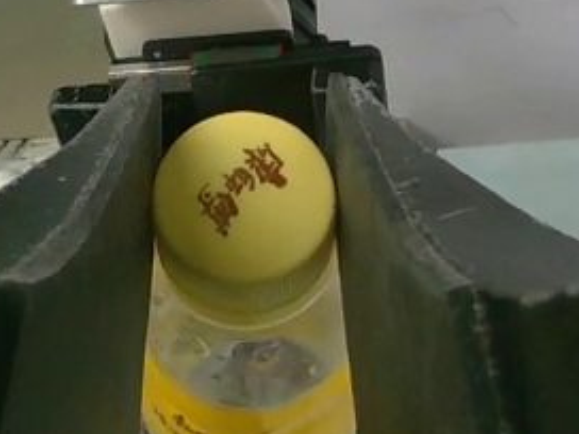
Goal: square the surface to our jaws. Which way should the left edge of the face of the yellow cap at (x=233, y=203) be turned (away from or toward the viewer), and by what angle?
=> 0°
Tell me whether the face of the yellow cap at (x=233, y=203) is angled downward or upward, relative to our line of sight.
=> Up
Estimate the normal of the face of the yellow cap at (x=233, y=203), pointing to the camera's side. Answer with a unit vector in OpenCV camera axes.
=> (0.03, -0.13, -0.99)
